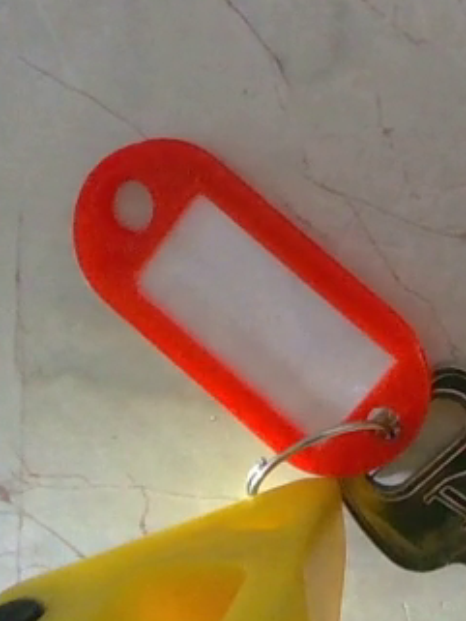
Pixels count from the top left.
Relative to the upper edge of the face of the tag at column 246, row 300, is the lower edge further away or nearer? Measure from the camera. further away
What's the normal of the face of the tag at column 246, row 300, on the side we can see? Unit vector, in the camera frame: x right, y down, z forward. [-0.34, 0.27, -0.90]
